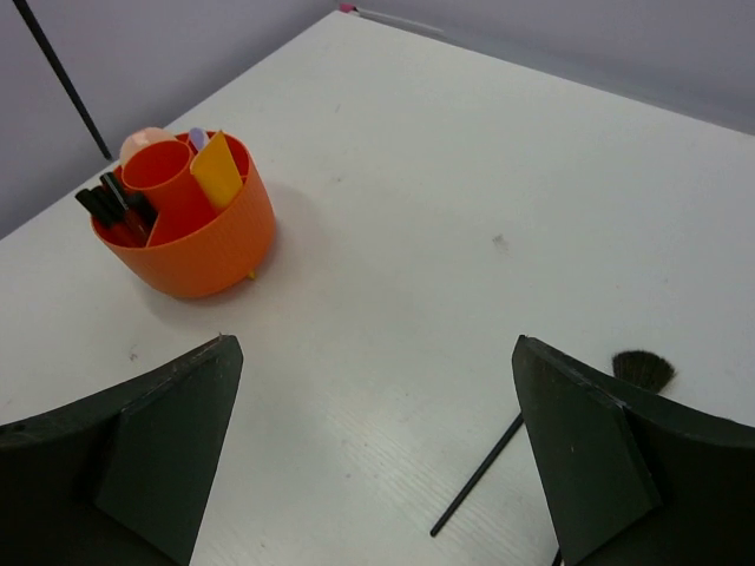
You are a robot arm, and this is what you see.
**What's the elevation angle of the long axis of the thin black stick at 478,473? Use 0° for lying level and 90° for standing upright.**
0 deg.

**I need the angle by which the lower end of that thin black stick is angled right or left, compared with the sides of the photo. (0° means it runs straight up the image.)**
37 deg left.

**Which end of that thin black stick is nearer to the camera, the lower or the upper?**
Lower.

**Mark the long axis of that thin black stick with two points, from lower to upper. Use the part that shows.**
431,535 and 524,413

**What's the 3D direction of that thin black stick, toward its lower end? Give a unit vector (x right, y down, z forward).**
(-0.67, 0.66, -0.34)

